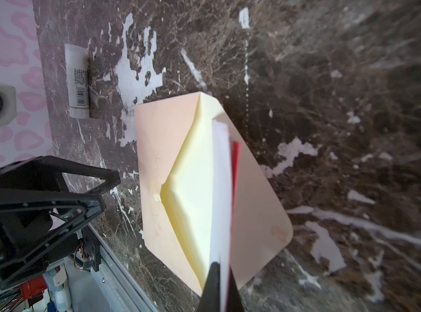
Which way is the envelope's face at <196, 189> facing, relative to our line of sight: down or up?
down
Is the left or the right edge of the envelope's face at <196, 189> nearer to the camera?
the right edge
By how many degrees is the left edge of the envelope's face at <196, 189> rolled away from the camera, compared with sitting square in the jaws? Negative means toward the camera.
39
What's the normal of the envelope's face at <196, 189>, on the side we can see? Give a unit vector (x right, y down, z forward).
x=-0.66, y=0.14, z=-0.74
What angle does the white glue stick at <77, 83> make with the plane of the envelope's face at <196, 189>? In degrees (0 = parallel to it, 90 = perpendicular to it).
0°
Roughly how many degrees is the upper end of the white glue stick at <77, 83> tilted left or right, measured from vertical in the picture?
left by 4°
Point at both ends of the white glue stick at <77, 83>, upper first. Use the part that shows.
<74, 45> and <80, 118>
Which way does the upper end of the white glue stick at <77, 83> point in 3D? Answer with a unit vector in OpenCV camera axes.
x=0.16, y=-0.93, z=-0.33
